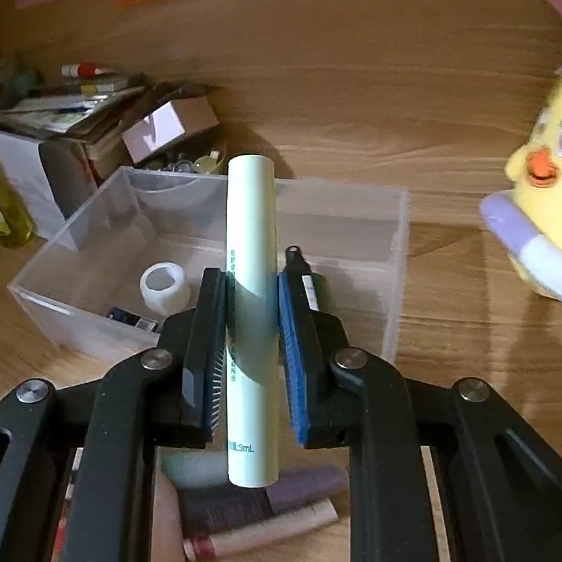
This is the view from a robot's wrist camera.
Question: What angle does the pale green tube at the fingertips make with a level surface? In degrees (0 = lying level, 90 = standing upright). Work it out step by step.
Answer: Ends: lower (256, 486); upper (250, 155)
Axis, upper to lower (right, down, forward): [0.04, 0.99, -0.17]
Up: [-0.11, -0.66, -0.74]
Result: 32°

